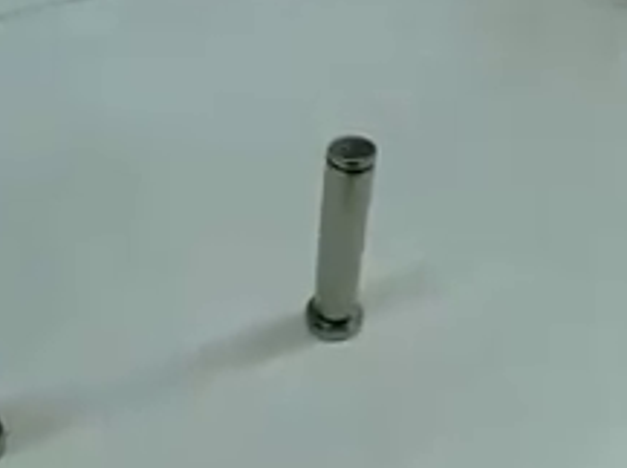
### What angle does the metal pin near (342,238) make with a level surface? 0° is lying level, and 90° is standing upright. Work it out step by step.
Ends: upper (354,136); lower (333,340)
Axis, lower to upper (right, down, forward): (0.04, -0.75, -0.66)
Up: (0.05, -0.76, -0.65)
Result: 89 degrees

